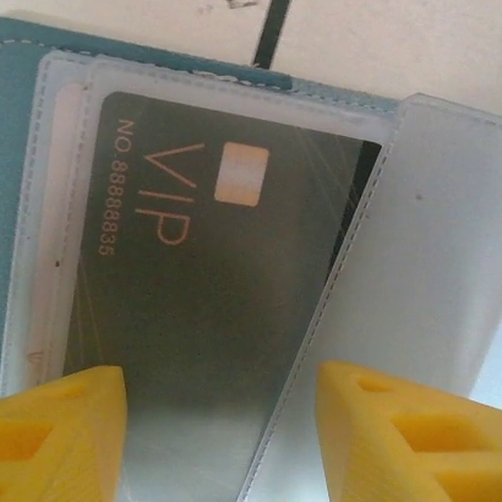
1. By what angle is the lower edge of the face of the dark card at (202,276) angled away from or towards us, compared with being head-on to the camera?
21° away
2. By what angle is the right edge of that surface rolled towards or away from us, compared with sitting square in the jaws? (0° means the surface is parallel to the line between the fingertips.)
5° away
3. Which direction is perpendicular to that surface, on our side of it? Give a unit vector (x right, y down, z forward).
(0.16, 0.31, -0.94)
